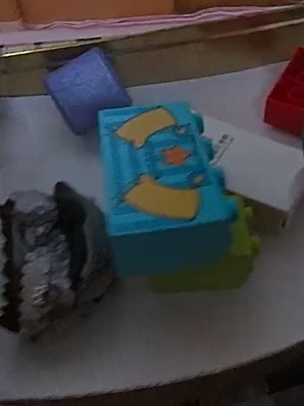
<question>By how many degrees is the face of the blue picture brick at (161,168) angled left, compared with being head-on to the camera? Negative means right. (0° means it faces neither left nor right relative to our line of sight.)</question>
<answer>2</answer>
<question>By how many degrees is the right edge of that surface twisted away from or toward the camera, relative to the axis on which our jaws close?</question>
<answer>4° toward the camera</answer>
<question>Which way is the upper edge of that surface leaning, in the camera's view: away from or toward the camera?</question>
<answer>away from the camera</answer>
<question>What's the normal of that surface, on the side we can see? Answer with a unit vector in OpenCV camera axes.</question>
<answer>(-0.03, -0.60, -0.80)</answer>
